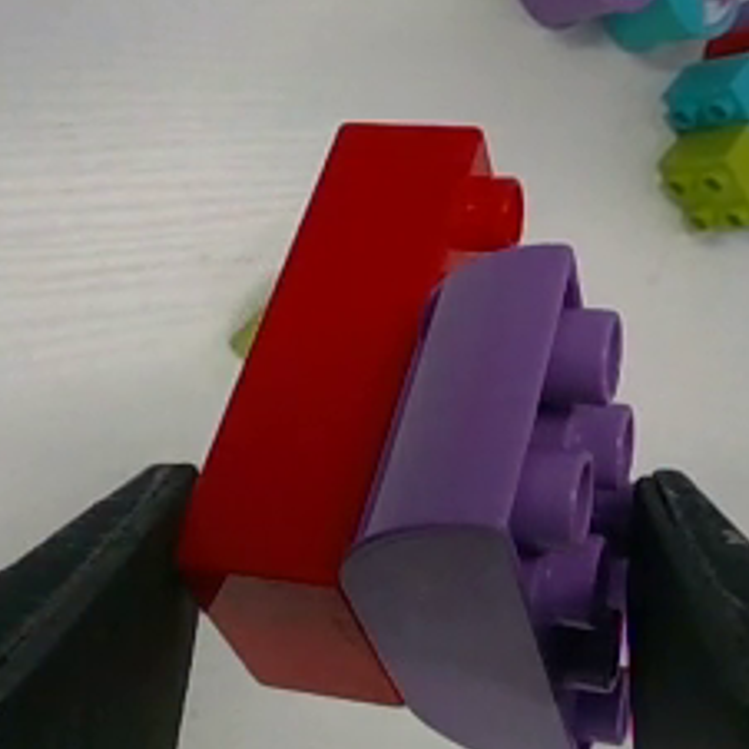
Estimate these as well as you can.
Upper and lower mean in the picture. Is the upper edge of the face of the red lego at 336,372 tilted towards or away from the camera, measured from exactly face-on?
Away
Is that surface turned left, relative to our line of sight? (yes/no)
Yes
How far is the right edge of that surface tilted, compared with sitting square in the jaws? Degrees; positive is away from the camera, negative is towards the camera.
-11
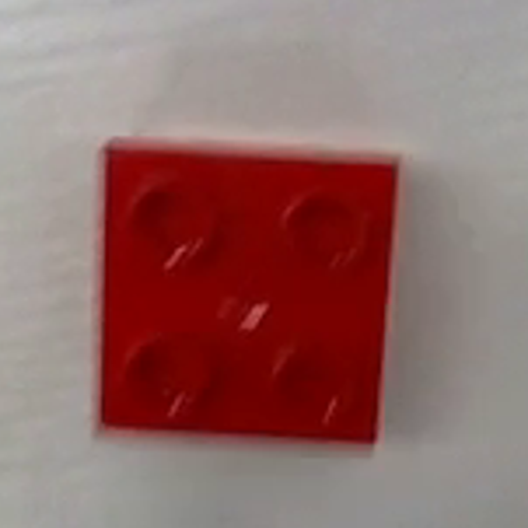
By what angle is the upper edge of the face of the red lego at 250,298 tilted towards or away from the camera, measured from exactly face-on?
5 deg towards
